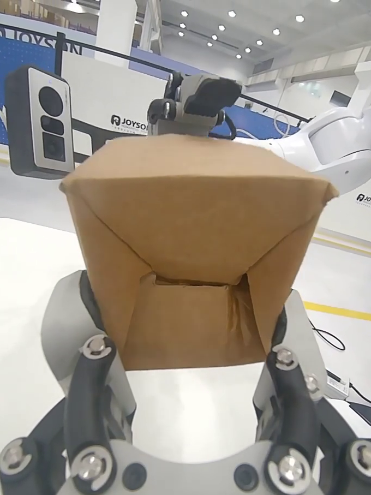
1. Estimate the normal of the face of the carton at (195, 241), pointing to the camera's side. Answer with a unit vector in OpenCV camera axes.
[0.02, 0.53, -0.85]
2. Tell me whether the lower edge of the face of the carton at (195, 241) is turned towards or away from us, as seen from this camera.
away
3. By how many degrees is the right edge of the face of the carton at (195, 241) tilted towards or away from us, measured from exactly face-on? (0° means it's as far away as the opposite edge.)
3 deg away
